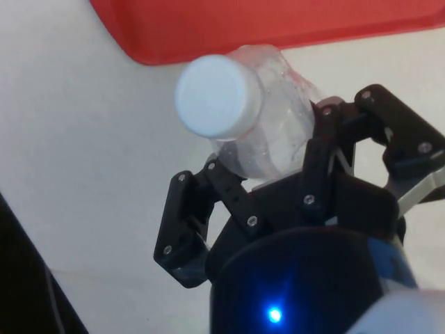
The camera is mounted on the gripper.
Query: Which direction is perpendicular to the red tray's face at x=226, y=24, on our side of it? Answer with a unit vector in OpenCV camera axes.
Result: x=0.03, y=0.60, z=-0.80
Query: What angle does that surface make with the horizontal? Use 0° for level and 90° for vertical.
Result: 2°.
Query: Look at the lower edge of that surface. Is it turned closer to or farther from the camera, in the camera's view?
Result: Farther.
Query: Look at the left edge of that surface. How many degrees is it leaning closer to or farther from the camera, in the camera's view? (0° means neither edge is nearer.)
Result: 2° closer.
